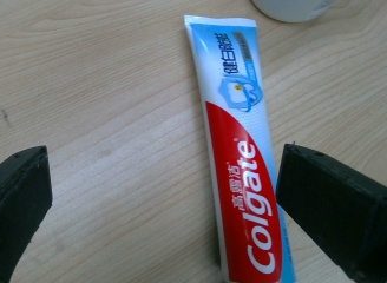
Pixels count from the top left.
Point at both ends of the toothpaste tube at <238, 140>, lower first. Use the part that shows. <260, 282> and <217, 5>
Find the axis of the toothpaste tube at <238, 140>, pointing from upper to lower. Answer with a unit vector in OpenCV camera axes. x=0.08, y=0.93, z=-0.36
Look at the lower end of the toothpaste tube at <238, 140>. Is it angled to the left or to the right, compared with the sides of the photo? right
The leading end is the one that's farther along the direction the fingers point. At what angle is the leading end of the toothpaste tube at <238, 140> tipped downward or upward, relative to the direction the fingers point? up by 51°
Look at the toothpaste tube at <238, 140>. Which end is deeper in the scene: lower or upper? upper
